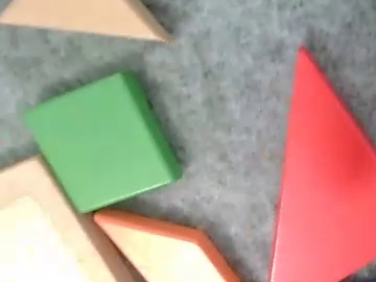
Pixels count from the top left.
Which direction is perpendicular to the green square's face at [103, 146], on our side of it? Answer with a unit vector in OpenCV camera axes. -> x=-0.33, y=0.22, z=-0.92
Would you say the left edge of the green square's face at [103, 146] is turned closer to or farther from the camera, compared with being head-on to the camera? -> farther from the camera
